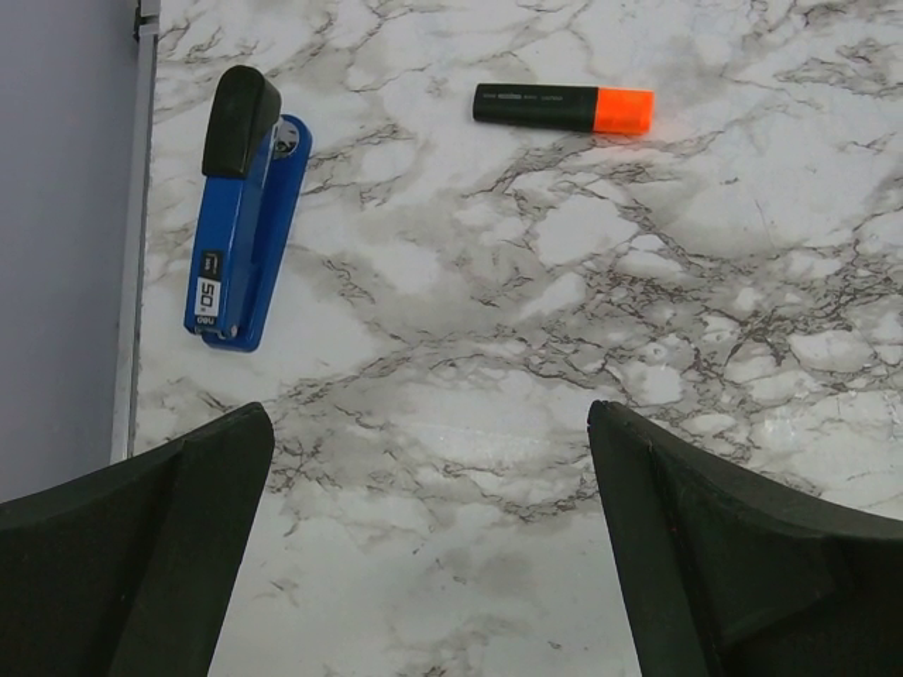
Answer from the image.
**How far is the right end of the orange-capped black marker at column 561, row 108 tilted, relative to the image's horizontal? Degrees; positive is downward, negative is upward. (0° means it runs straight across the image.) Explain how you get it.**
Ends: right column 652, row 115; left column 473, row 101
Result: 4

